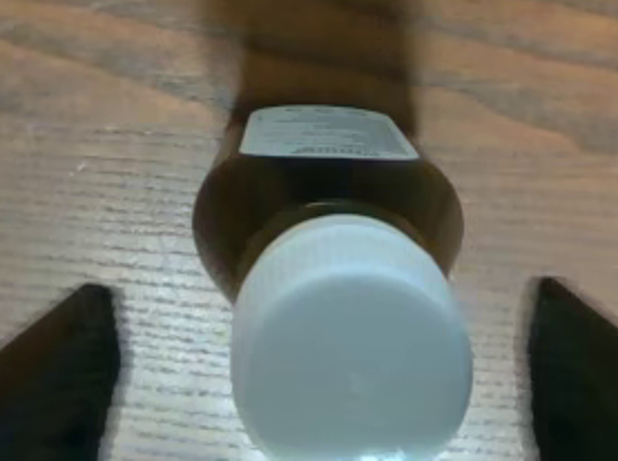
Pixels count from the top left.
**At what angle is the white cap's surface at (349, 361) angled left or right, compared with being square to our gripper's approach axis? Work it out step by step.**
Normal (right, down, forward): [0.05, 0.29, -0.96]
Fingers: [0.00, -0.63, 0.77]
Result: 3° right

